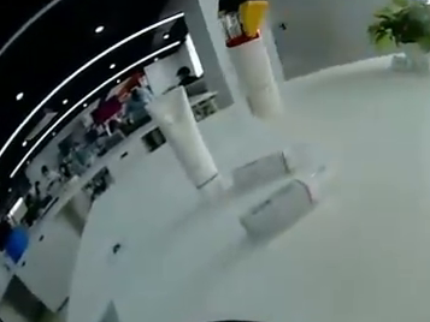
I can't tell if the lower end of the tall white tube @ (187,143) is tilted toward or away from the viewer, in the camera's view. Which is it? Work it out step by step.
Ends: lower (214,195); upper (163,91)
Axis, upper to lower (right, down, forward): x=0.44, y=0.85, z=0.29
Result: away from the viewer
